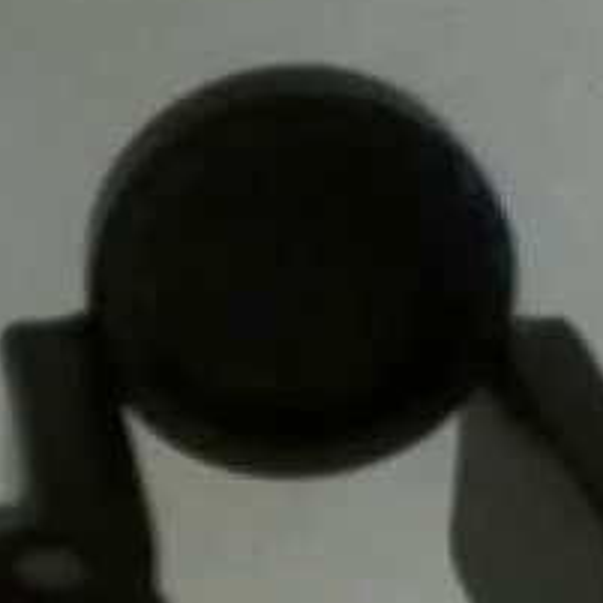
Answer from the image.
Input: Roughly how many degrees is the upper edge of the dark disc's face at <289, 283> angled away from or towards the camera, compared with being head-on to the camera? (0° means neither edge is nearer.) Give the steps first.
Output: Normal (right, down, forward): (0.07, -0.01, -1.00)
Result: 1° away from the camera.
